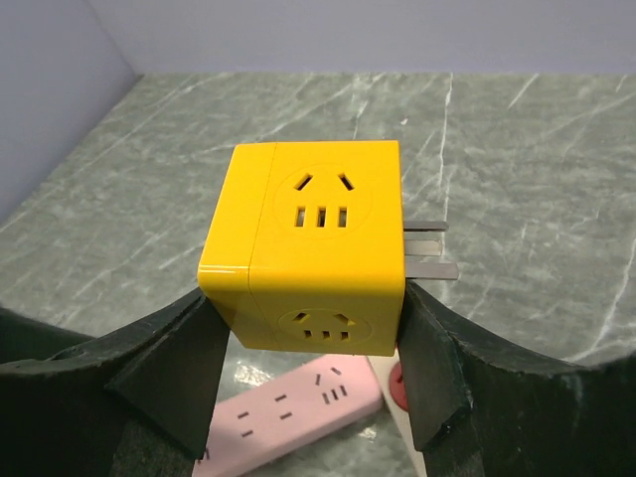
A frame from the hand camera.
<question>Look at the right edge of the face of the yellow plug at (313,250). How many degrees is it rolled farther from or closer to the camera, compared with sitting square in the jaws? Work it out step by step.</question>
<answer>Normal (right, down, forward): [-0.08, -0.55, -0.83]
Line between the fingertips: [1.00, 0.00, -0.03]
Result: 3 degrees closer</answer>
